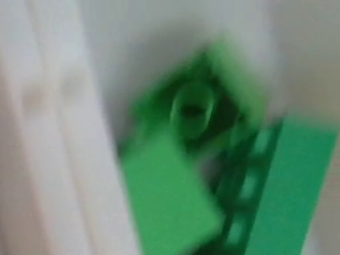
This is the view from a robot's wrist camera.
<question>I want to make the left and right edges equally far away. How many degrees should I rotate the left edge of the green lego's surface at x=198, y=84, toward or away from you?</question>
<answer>turn it toward me by 1 degree</answer>
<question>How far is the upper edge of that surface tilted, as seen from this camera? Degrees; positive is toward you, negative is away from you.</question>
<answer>6</answer>
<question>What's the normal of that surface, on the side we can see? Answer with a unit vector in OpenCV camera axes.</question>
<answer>[-0.05, 0.16, -0.99]</answer>
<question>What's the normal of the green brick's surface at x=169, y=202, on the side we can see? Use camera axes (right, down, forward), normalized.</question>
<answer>[0.38, -0.18, -0.91]</answer>
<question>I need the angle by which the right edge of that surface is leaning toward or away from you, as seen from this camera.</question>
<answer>away by 23 degrees</answer>
